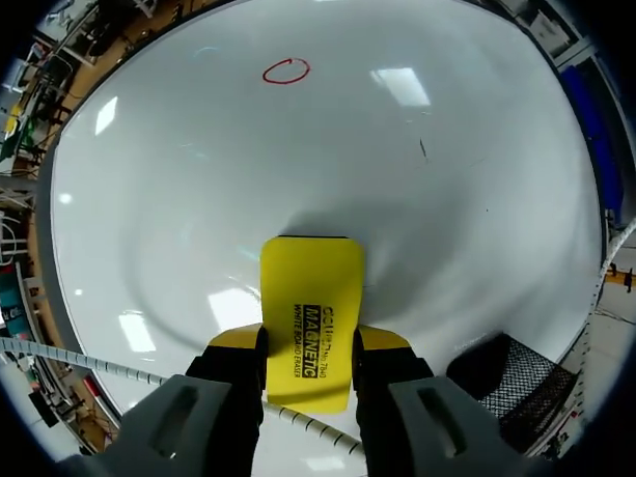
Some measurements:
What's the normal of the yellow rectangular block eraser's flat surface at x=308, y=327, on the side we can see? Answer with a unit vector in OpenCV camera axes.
[-0.01, -0.03, -1.00]
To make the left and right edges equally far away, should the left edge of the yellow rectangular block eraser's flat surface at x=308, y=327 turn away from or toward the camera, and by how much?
Turn it toward the camera by 3°
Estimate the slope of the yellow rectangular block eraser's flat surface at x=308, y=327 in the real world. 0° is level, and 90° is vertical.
4°
